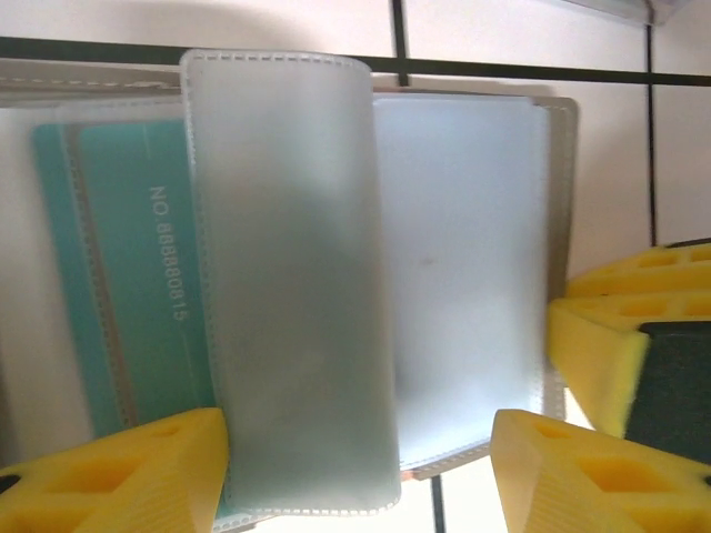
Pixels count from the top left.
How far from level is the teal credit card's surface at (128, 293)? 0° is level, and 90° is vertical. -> 15°.
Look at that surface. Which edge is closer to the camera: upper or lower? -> Upper.
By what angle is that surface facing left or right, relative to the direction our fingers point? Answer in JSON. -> {"direction": "right", "degrees": 9}
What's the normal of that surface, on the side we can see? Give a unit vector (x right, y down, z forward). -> [0.14, 0.10, -0.99]
